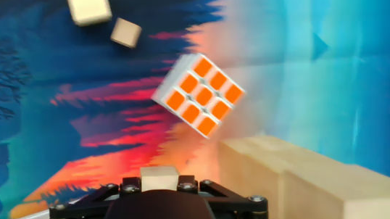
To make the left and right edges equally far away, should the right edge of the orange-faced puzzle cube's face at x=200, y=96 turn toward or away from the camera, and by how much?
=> Turn it toward the camera by 18 deg.
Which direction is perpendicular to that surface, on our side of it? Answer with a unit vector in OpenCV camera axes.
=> x=0.29, y=0.13, z=-0.95
